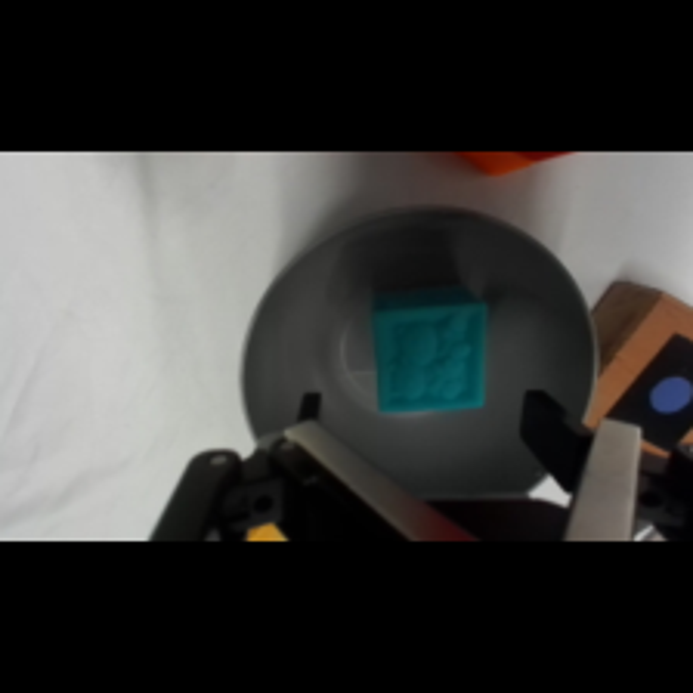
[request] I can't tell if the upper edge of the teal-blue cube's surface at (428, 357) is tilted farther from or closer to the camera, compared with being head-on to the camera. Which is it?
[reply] Closer.
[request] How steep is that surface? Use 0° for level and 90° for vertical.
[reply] 4°.
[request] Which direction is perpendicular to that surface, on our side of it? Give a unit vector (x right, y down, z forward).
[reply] x=-0.05, y=0.25, z=-0.97
